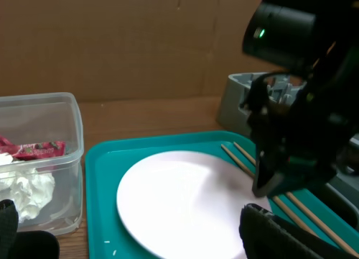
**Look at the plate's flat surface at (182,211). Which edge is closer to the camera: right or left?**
left

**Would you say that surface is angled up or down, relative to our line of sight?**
up

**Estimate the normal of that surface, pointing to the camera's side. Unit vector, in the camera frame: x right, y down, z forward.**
x=0.09, y=-0.86, z=-0.51

